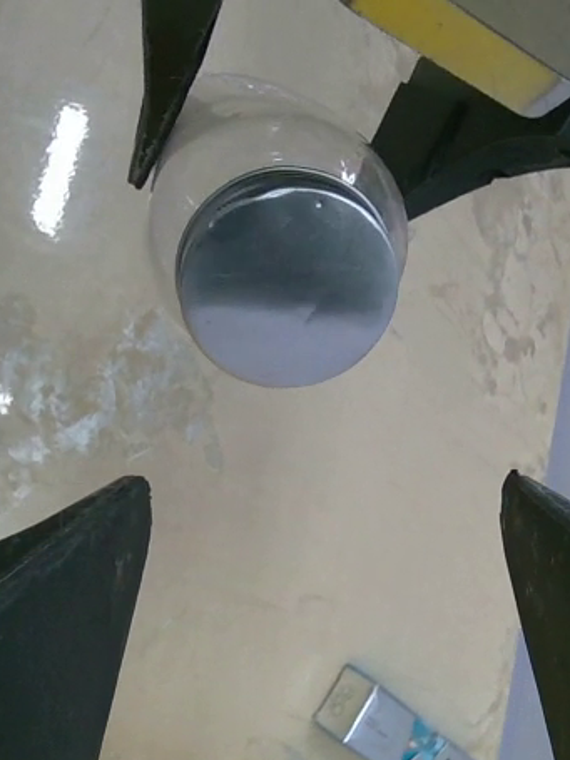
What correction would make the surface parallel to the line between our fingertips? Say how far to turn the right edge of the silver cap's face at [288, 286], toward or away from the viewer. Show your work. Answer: Normal (right, down, forward): [0.15, 0.53, -0.83]
Line between the fingertips: [1.00, 0.00, -0.07]
Result: Turn it toward the viewer by 12°
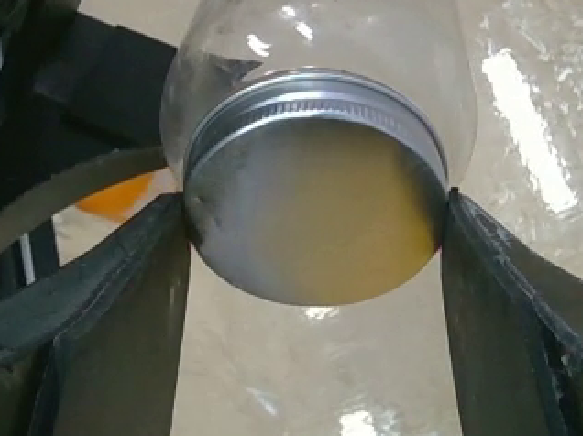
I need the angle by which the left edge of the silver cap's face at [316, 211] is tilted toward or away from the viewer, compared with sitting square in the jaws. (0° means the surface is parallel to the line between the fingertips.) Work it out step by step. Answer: Normal (right, down, forward): [-0.02, 0.63, -0.78]
Line between the fingertips: [1.00, 0.00, -0.05]
Result: Toward the viewer by 1°
